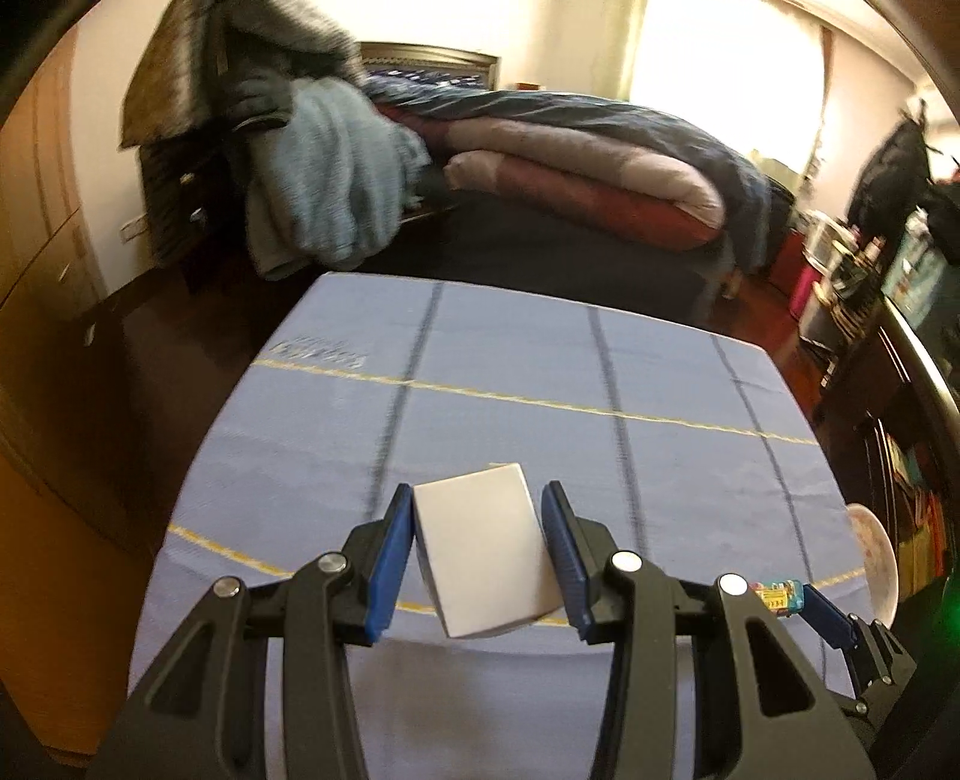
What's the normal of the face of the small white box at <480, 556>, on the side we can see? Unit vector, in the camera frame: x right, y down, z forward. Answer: (0.07, -0.64, -0.77)
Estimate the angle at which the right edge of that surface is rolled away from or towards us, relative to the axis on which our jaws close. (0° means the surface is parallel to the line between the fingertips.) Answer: 3° away
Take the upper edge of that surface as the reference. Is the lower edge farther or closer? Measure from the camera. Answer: closer
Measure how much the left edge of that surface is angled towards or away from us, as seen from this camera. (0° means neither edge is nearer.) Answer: 4° towards
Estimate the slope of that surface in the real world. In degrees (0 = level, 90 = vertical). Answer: 5°
